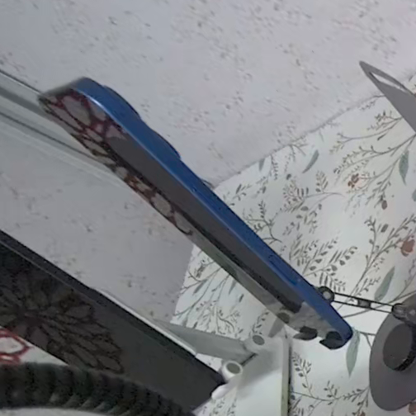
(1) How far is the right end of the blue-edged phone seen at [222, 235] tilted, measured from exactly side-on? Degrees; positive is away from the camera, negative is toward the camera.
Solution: 8
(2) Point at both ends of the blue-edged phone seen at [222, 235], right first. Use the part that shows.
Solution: [343, 346] and [57, 84]
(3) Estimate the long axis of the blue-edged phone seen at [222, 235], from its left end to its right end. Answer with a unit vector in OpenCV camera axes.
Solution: (0.67, 0.73, 0.10)
